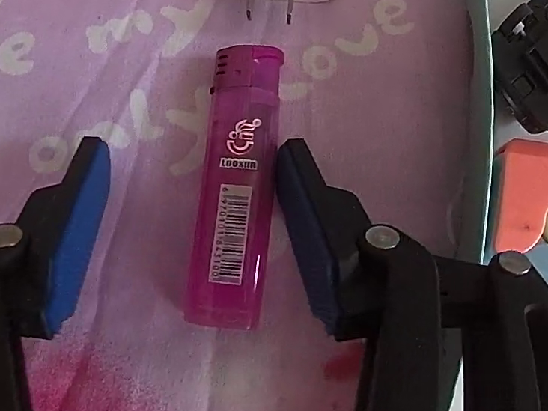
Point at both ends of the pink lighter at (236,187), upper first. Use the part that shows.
(251,44) and (218,327)
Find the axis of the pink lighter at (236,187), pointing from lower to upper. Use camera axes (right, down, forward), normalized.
(0.09, -0.99, 0.09)
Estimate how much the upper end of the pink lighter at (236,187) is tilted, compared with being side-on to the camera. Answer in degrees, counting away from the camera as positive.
8
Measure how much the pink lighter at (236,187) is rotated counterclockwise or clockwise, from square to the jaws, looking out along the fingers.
Clockwise by 10°.
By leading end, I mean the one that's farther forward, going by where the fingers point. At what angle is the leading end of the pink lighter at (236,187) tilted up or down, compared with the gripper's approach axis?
Up by 49°.
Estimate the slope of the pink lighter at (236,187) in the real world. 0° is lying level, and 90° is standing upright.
1°.
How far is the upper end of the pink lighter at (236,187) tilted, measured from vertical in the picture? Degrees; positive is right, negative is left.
7
